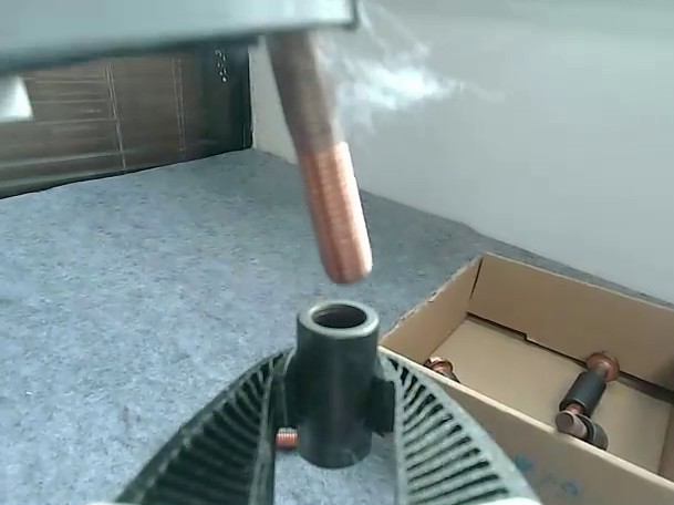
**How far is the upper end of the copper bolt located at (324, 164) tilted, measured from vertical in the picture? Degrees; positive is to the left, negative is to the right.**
15

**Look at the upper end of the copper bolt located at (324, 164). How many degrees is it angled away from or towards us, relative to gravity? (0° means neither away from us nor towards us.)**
2° away from us

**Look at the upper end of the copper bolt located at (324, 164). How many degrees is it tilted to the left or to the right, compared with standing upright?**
15° to the left

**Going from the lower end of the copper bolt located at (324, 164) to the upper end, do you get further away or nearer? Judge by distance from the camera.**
nearer

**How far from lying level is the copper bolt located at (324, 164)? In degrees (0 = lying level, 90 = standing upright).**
75°

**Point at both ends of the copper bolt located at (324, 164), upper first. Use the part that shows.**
(289, 31) and (355, 281)

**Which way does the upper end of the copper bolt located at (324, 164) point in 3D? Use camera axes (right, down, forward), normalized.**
(-0.24, -0.88, -0.41)

